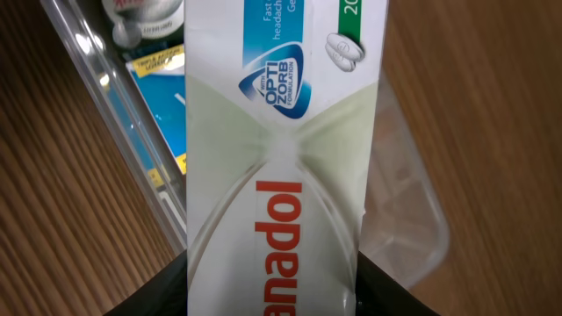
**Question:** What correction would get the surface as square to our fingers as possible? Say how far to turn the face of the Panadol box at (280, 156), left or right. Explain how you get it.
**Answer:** Normal (right, down, forward): (0.00, 0.10, -1.00)
Fingers: (0.00, -0.42, 0.91)
Result: 0 degrees

